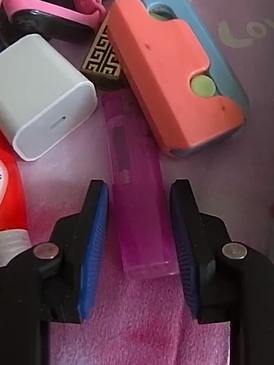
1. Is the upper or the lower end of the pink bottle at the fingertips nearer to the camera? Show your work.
Ends: upper (120,90); lower (150,278)
Axis, lower to upper (right, down, forward): x=-0.15, y=-0.93, z=0.35
Result: lower
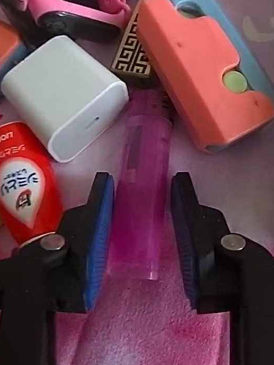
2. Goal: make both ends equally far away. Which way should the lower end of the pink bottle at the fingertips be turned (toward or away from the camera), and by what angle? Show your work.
Ends: lower (130,278); upper (152,89)
Axis, upper to lower (right, down, forward): x=-0.12, y=0.95, z=-0.28
Result: turn it 18° away from the camera
